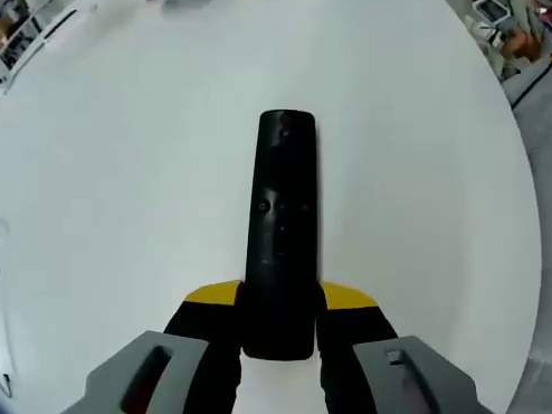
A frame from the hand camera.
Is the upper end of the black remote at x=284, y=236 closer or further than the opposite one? further
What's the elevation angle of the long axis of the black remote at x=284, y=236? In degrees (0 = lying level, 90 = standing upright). 1°
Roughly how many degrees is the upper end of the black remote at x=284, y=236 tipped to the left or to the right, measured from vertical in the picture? 2° right
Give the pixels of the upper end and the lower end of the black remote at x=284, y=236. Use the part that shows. x=289, y=111 and x=278, y=360
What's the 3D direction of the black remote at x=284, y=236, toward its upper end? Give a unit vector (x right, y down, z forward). (0.05, -0.96, 0.26)
